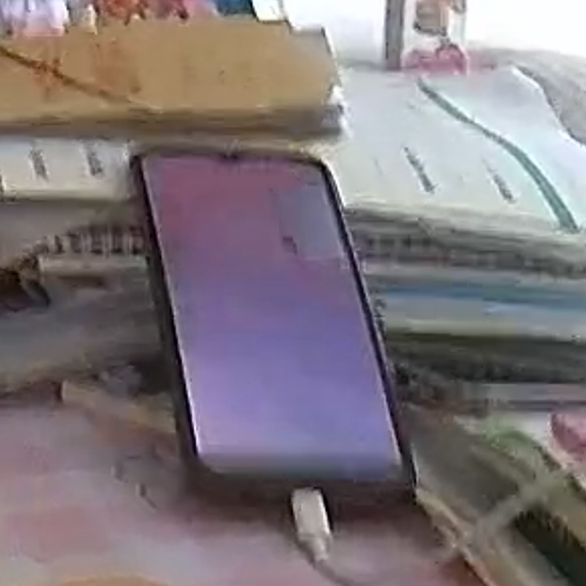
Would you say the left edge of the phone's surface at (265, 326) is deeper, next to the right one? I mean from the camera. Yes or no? No.
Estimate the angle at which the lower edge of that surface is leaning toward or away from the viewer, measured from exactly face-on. Toward by 42 degrees.
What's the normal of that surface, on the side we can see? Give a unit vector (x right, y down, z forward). (0.16, -0.68, -0.72)
